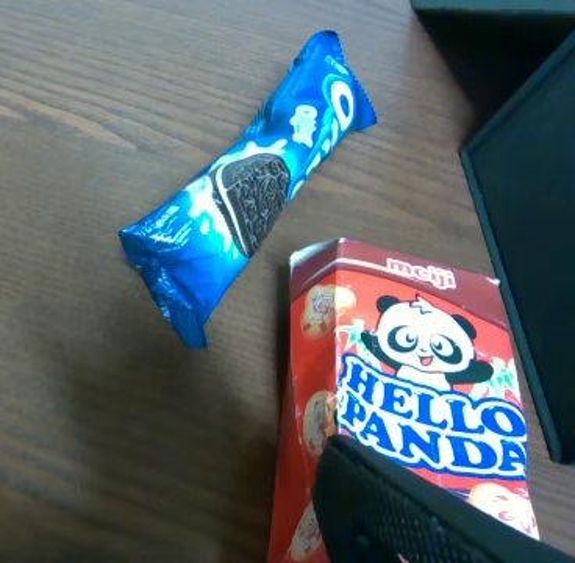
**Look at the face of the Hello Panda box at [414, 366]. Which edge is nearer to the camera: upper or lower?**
the lower edge

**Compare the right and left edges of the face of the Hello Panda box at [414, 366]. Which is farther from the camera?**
the right edge

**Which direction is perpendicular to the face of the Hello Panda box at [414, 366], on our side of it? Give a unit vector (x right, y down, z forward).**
(0.31, -0.56, -0.77)

